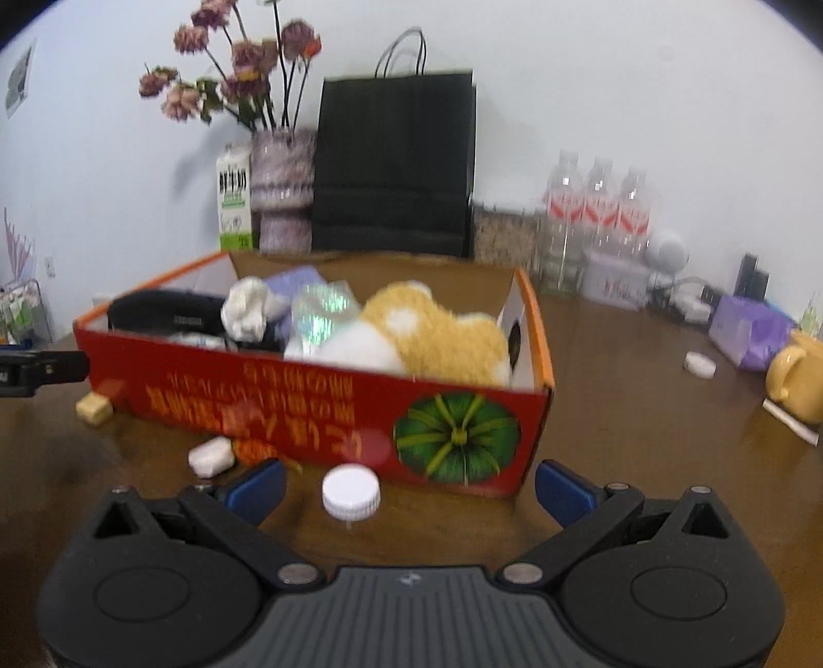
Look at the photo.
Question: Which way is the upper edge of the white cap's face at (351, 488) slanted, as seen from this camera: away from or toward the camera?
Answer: away from the camera

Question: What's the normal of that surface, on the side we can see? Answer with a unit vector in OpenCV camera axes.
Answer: x=0.03, y=-0.87, z=-0.49

